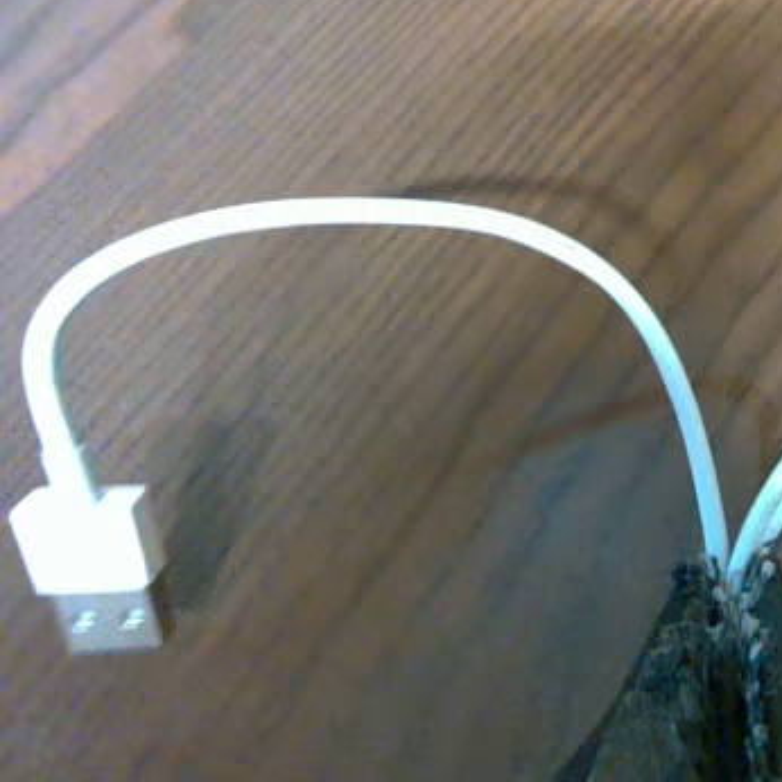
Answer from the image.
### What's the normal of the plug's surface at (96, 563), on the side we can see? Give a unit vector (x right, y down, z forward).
[-0.24, 0.28, -0.93]

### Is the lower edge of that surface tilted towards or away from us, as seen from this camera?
Away from us

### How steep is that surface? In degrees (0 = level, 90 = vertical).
39°

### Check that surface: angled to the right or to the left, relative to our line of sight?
To the left

